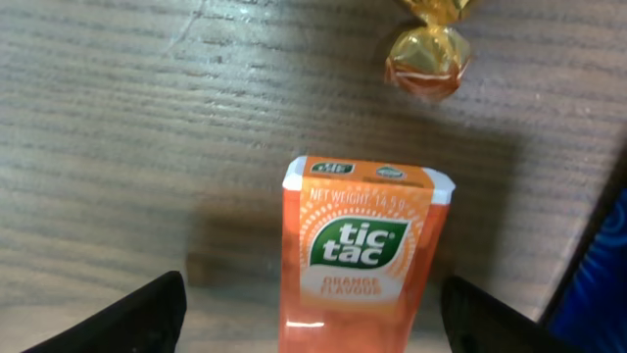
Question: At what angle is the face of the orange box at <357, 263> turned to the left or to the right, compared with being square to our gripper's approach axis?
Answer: 1 degree to the right

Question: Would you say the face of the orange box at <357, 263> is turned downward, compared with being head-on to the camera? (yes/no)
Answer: yes

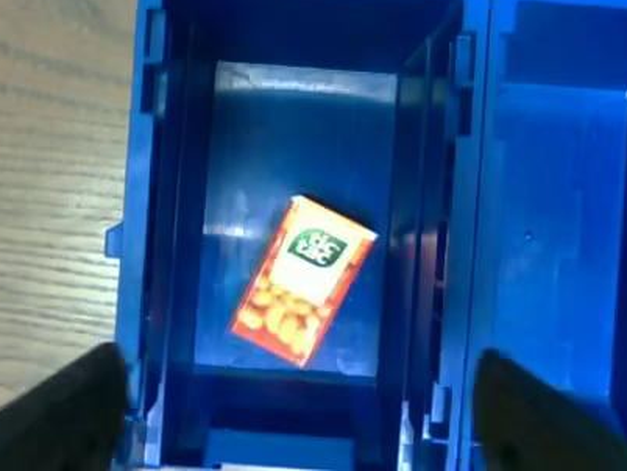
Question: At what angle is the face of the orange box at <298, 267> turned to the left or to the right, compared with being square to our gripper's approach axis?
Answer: 5 degrees to the left

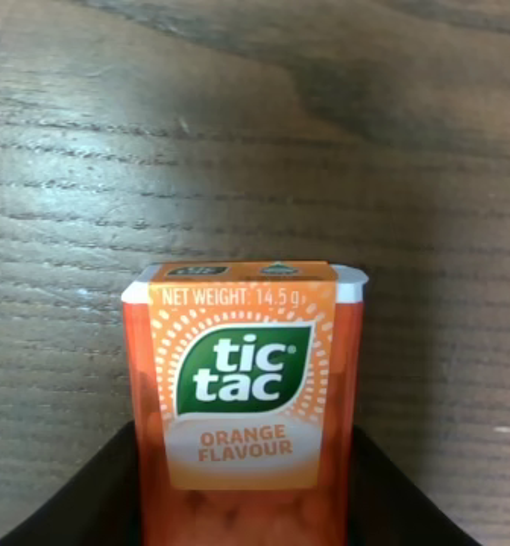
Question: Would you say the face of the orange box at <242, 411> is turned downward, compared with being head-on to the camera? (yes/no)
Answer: yes

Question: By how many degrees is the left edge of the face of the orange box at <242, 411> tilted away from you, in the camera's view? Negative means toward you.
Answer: 0

